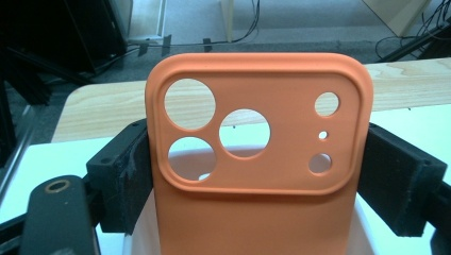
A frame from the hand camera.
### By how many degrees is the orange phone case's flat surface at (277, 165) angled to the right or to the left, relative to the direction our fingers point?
2 degrees left

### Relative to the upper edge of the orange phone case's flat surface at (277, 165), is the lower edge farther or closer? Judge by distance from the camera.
farther

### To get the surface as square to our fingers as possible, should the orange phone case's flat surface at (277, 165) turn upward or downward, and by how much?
turn it 3 degrees down

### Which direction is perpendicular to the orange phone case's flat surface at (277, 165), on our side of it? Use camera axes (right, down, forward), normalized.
[-0.03, 0.26, -0.96]

